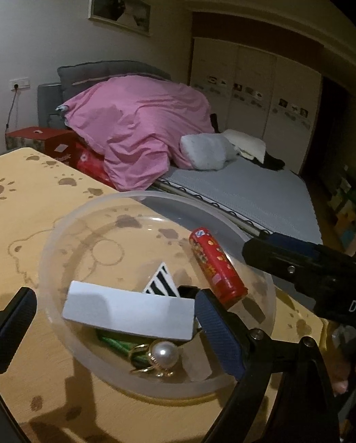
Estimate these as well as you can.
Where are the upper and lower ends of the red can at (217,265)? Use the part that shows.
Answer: (194,229) and (237,303)
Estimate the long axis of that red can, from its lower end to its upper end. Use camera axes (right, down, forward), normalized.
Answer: [-0.41, -0.66, 0.63]
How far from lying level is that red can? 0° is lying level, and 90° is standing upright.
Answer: 2°
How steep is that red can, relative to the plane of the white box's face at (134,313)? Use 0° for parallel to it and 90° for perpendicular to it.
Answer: 7°
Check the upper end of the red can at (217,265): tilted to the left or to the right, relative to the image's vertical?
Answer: left
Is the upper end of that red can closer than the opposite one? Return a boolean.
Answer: false
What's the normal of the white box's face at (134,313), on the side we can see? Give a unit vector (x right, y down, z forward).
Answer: [0.17, -0.64, -0.75]
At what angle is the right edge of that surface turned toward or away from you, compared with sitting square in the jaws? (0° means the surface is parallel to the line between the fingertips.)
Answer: toward by 4°
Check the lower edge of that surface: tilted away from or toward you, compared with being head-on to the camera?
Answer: toward
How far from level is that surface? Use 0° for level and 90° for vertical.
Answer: 14°
